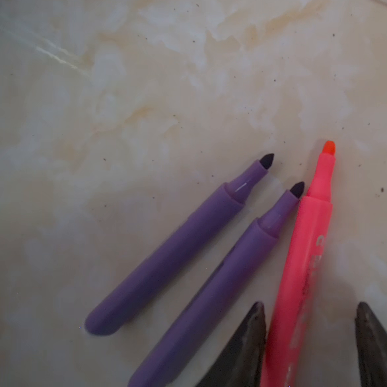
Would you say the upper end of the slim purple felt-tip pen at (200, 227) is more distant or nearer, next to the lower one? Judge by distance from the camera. nearer
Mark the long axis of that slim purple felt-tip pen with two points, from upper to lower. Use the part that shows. (273, 154) and (93, 335)
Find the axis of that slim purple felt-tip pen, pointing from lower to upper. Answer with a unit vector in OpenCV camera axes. (0.63, -0.68, -0.38)
